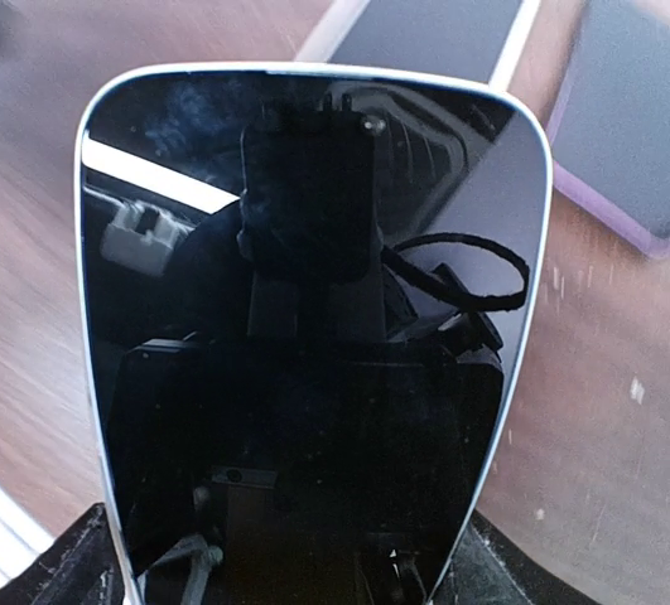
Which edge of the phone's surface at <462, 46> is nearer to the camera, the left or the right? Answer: Left.
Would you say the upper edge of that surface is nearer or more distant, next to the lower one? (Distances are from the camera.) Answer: More distant.
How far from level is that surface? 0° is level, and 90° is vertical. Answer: 5°.
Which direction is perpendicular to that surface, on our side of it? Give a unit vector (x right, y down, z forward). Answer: [0.09, -0.14, -0.99]
